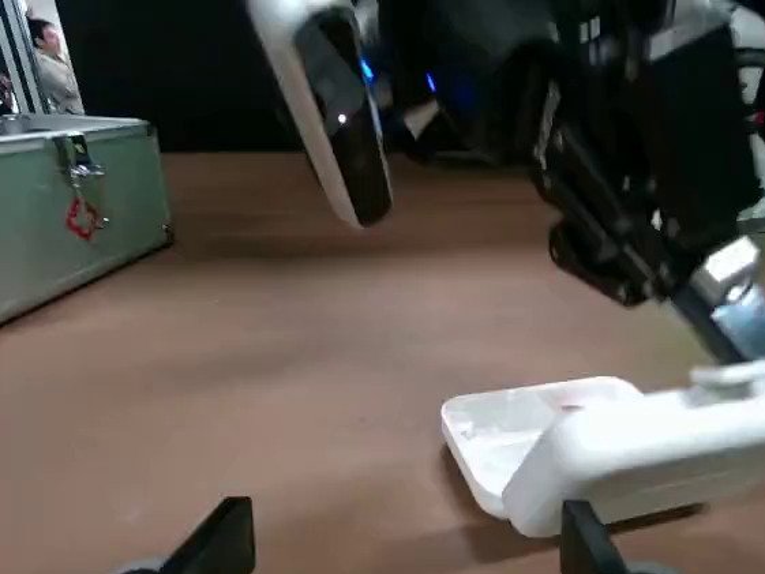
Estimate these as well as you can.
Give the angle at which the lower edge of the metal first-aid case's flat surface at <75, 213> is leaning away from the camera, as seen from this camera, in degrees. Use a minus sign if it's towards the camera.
3
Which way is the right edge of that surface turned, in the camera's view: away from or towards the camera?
Away
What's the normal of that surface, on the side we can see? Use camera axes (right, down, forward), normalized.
[0.97, 0.09, -0.21]
